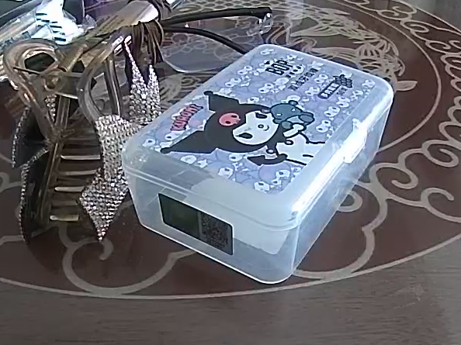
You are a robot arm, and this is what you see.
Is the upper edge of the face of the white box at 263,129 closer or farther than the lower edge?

Farther

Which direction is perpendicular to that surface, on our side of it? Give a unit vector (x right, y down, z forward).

[-0.01, -0.76, -0.65]

